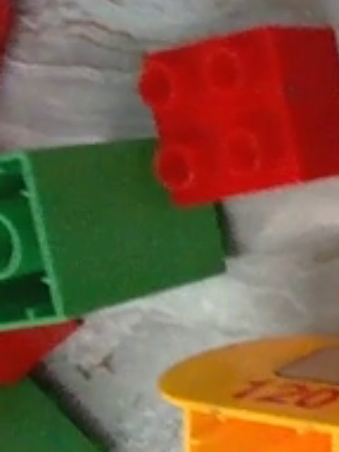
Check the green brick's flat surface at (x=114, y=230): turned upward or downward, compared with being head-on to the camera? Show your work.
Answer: Normal (right, down, forward): [0.67, -0.13, -0.73]
Result: Up
